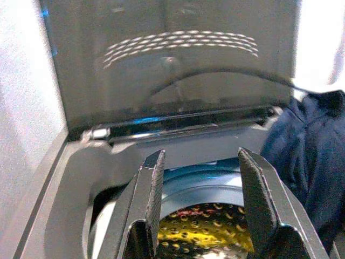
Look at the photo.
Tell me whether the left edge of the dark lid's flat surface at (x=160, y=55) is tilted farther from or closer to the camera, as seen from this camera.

Closer

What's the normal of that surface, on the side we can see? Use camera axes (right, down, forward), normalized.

(0.24, 0.38, -0.89)

